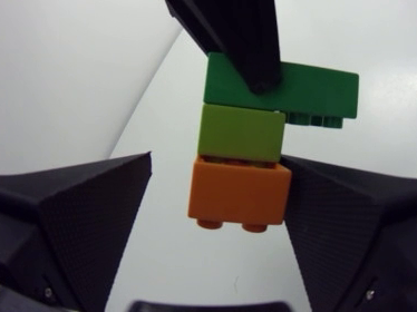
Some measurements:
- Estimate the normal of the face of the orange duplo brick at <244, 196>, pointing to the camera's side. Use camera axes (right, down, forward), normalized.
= x=0.01, y=0.22, z=-0.98
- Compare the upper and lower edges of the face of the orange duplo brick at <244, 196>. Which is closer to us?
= upper
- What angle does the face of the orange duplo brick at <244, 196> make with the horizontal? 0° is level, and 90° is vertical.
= 60°
